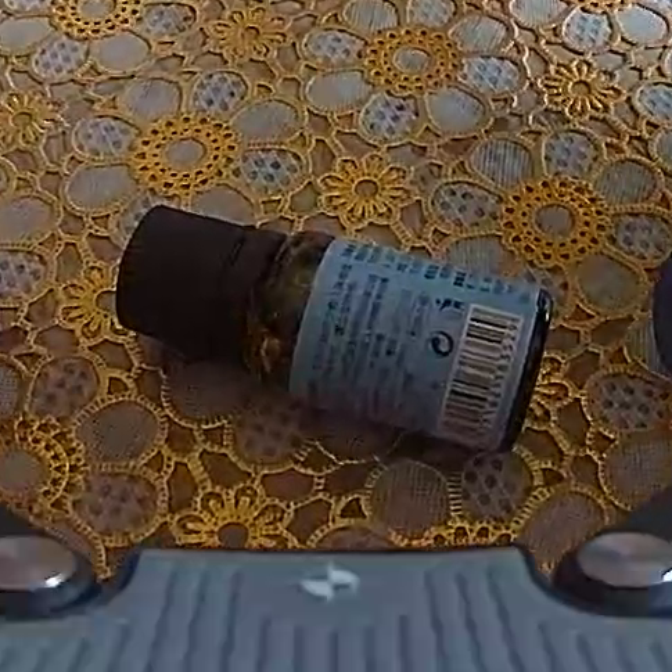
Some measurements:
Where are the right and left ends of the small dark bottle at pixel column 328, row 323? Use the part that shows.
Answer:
column 534, row 386 and column 125, row 251
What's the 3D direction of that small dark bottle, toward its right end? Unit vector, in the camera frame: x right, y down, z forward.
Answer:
x=0.93, y=0.31, z=-0.19
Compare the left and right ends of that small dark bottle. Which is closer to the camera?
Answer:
the right end
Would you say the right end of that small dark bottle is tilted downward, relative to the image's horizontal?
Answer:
yep
